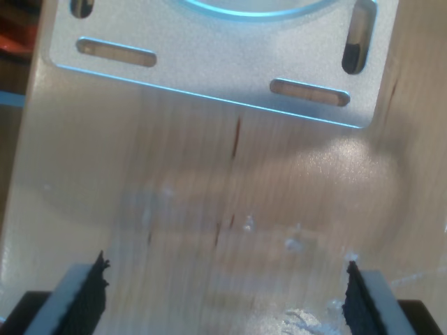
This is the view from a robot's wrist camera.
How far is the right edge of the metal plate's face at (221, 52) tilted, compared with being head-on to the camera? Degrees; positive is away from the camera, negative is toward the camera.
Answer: 0
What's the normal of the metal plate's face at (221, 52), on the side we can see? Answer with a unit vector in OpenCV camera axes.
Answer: [0.01, 0.11, -0.99]
